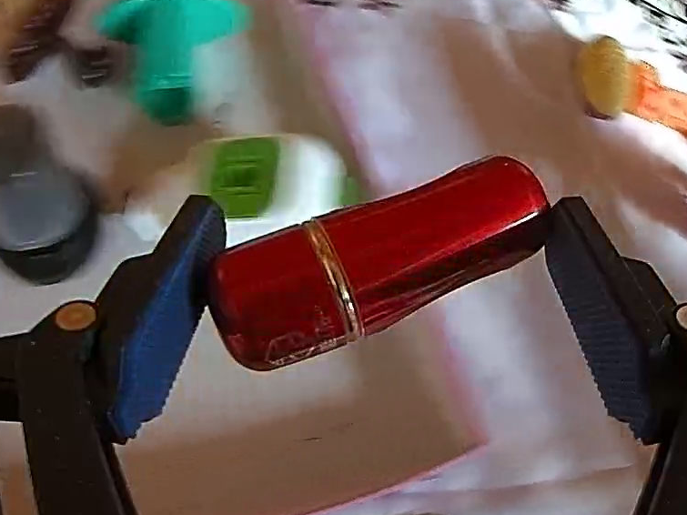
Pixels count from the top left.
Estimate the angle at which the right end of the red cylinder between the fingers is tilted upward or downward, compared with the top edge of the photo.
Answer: 23 degrees upward.
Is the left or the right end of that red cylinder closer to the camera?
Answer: The left end.
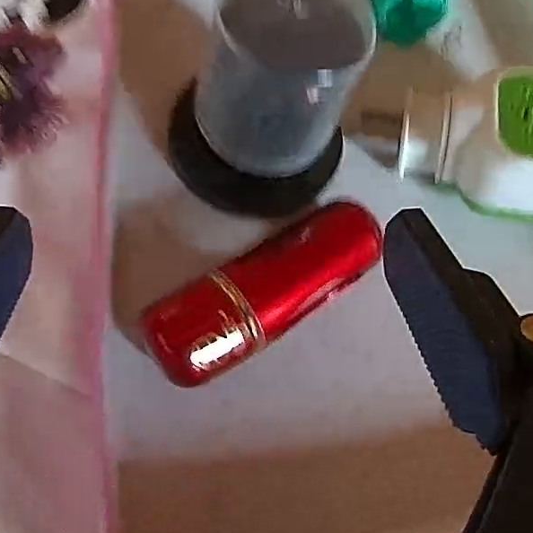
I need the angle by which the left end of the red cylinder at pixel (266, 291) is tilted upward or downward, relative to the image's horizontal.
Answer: 34 degrees downward.
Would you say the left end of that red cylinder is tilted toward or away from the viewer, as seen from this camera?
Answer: Toward the viewer.
